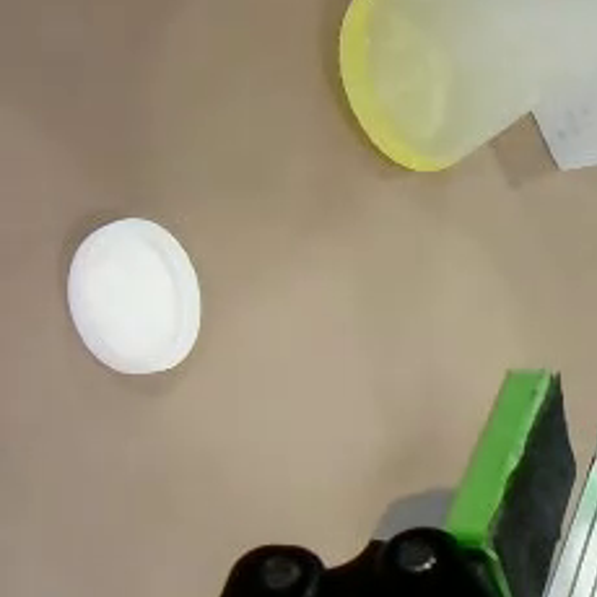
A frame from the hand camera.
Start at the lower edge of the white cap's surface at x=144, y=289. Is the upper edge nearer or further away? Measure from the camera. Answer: Further away.
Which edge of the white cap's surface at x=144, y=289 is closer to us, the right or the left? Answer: The left edge.
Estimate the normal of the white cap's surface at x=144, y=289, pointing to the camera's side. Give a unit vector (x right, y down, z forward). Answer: x=0.70, y=-0.21, z=-0.68
